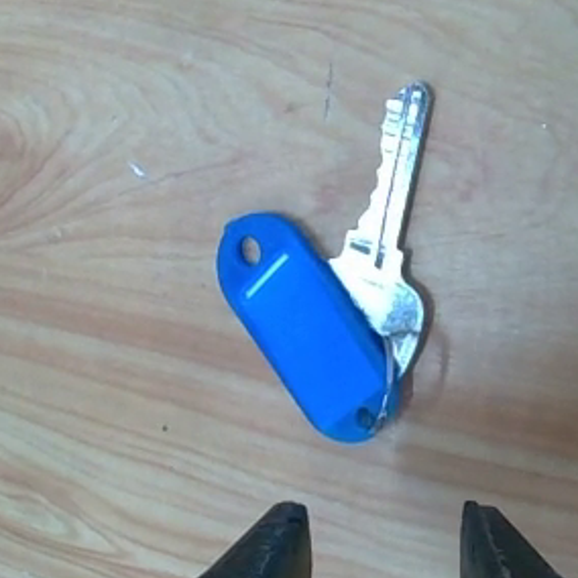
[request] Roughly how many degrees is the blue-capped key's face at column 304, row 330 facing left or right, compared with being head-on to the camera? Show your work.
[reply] Normal (right, down, forward): (-0.53, 0.08, -0.84)
Result: 31 degrees left
